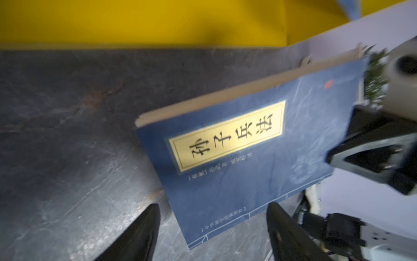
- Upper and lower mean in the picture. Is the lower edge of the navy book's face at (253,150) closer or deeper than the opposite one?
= Deeper.
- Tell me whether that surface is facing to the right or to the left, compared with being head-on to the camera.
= To the right.
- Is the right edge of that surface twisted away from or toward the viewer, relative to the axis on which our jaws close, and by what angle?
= 18° away from the viewer.
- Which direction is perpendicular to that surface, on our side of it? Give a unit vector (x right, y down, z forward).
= x=0.30, y=0.39, z=-0.87
